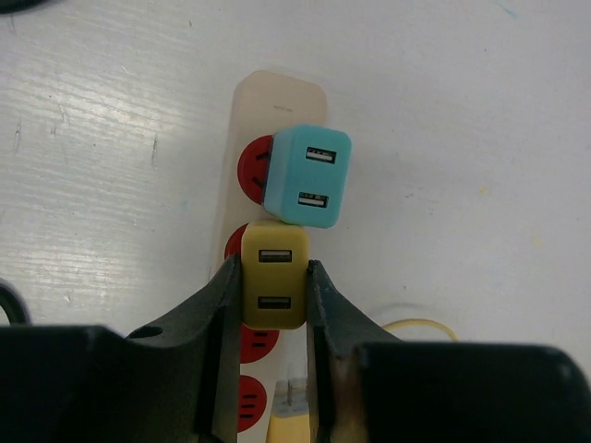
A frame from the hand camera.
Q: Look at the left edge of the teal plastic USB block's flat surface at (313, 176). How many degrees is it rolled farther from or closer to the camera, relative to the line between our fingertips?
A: Closer to the camera by 12°
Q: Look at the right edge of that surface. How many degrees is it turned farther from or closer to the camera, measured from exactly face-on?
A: Farther from the camera by 14°
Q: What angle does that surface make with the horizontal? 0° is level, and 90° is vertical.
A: 4°
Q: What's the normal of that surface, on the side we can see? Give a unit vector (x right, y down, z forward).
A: [0.20, 0.17, -0.97]
